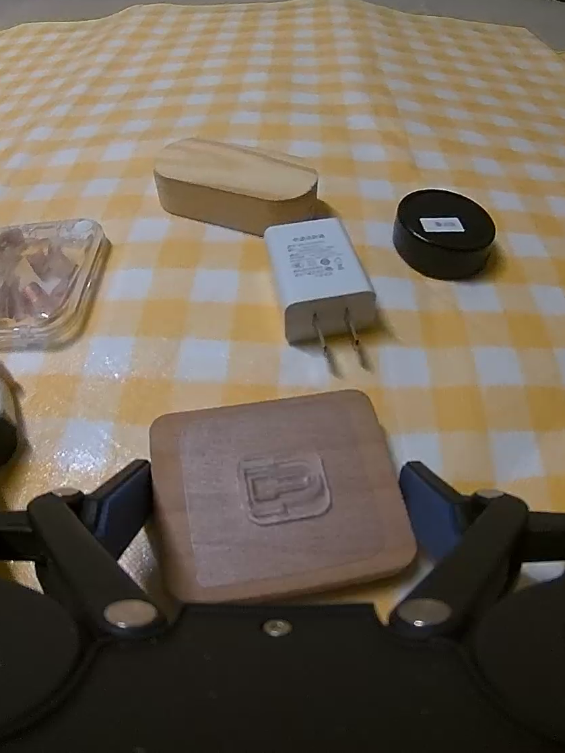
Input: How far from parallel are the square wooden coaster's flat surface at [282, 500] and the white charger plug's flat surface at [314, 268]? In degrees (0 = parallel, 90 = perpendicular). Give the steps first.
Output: Normal (right, down, forward): x=0.01, y=-0.58, z=-0.82
Other normal: x=-0.03, y=-0.55, z=-0.83
Result: 3 deg
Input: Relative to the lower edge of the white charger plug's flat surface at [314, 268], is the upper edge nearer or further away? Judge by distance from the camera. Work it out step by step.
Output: Normal (right, down, forward): x=-0.03, y=-0.55, z=-0.83
Result: further away
